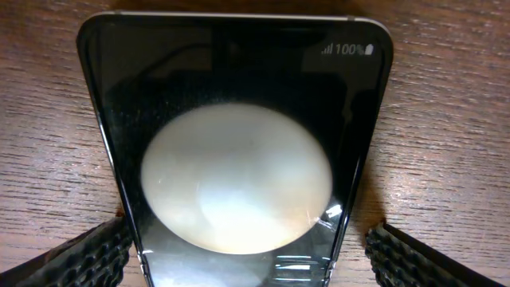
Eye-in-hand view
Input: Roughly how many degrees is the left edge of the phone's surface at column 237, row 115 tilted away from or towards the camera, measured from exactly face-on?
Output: Away by 5°.
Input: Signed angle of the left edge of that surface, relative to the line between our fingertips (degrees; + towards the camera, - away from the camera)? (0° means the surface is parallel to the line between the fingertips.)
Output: -1
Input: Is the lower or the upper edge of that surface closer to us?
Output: Upper.
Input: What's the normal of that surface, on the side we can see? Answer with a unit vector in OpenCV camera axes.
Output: [-0.02, 0.37, -0.93]
